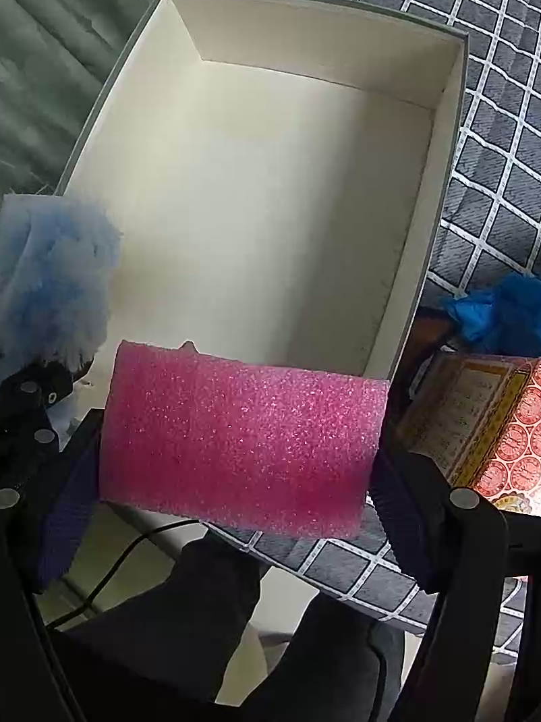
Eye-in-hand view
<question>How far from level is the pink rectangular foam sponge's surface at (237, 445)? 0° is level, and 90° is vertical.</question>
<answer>13 deg</answer>
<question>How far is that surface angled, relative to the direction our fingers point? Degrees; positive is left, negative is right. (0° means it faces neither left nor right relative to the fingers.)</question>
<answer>5</answer>
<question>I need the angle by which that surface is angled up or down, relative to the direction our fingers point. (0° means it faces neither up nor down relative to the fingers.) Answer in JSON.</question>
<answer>{"direction": "up", "degrees": 28}</answer>
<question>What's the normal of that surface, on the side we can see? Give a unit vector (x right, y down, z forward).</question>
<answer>x=0.02, y=-0.10, z=-0.99</answer>
